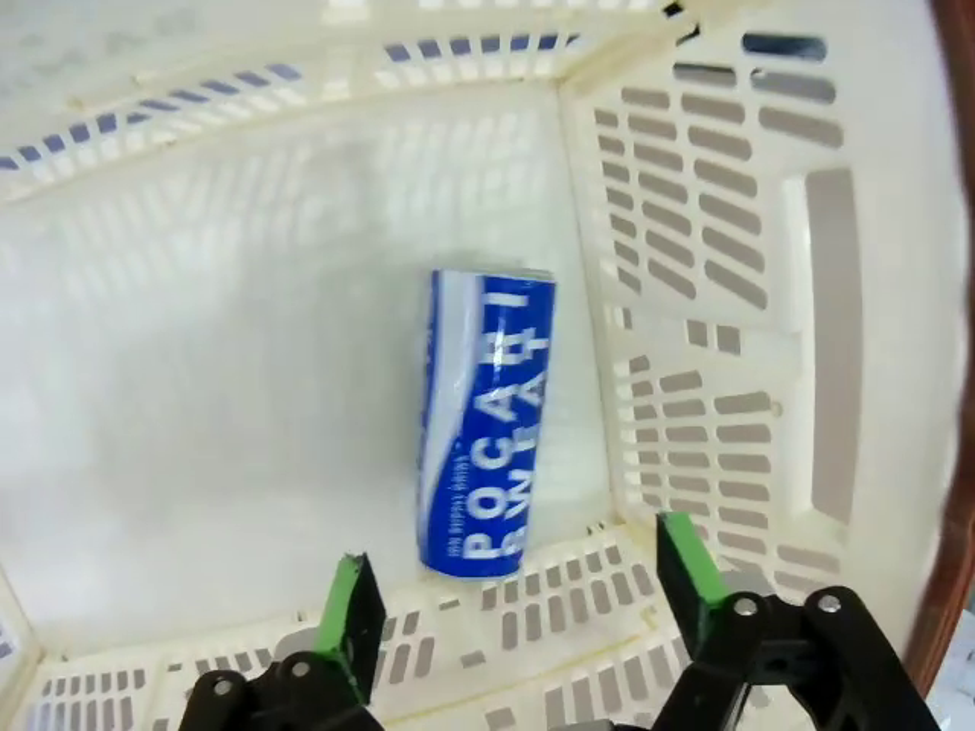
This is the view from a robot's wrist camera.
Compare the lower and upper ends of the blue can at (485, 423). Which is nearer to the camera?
upper
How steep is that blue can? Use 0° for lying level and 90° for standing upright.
4°
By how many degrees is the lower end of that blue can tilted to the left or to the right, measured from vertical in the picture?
left by 6°
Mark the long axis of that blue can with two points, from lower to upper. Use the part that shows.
(469, 577) and (501, 269)
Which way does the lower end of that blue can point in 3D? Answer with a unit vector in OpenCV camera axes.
(-0.10, 0.96, 0.26)
